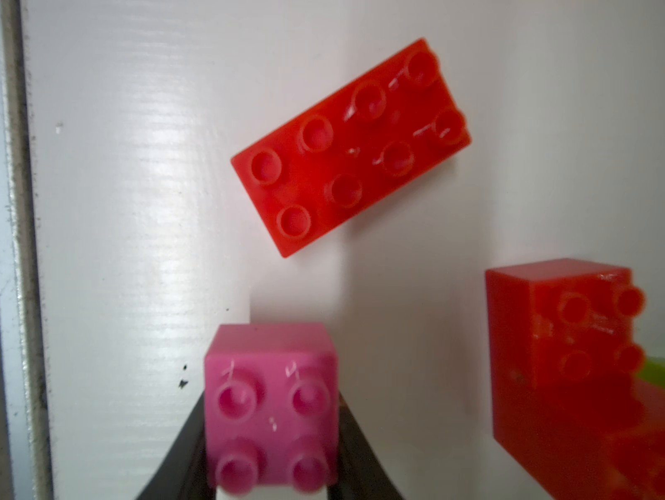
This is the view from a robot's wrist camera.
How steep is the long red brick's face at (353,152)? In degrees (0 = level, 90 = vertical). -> 2°
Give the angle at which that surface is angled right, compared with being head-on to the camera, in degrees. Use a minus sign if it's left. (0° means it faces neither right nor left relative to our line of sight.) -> 17
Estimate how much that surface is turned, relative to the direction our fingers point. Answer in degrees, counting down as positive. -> -22
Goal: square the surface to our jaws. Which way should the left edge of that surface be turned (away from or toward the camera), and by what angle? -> turn it 2° away from the camera
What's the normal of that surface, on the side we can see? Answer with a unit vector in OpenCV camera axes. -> [0.23, 0.09, -0.97]
